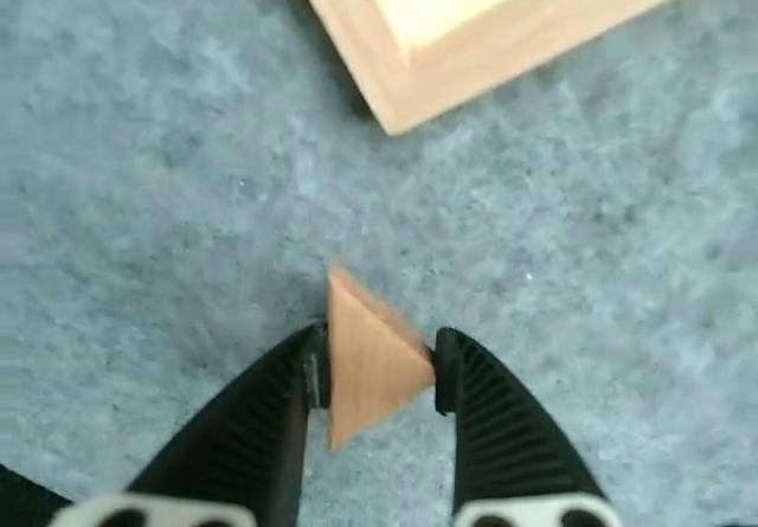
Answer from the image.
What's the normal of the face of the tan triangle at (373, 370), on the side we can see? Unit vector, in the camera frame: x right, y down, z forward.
[-0.02, 0.34, -0.94]
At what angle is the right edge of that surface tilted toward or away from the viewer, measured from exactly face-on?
2° toward the viewer
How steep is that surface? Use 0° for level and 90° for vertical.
15°
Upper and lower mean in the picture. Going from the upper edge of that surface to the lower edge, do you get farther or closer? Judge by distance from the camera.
farther
